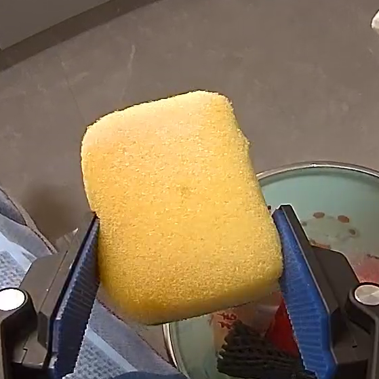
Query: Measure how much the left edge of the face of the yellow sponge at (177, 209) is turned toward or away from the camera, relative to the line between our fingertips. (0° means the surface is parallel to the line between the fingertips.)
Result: away from the camera by 4°
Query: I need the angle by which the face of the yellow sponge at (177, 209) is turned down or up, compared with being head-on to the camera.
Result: up by 22°
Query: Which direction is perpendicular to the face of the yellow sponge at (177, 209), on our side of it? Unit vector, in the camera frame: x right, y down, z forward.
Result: x=-0.05, y=-0.42, z=-0.91
